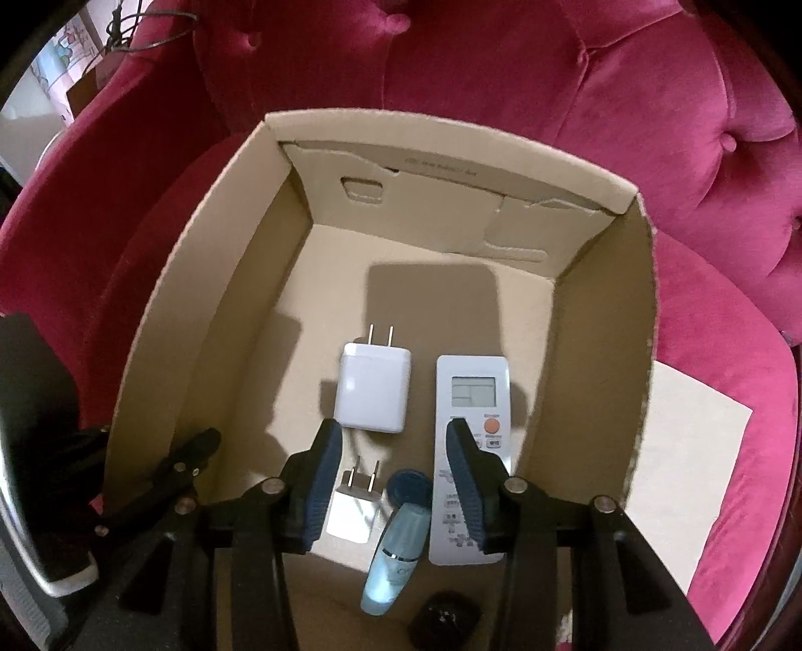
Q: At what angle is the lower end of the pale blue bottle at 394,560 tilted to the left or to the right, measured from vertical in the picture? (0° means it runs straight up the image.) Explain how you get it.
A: Ends: lower 369,614; upper 418,505
Result: 24° left
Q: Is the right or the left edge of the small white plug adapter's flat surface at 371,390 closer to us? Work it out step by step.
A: Normal (right, down, forward): [-0.09, -0.29, -0.95]
Result: Right
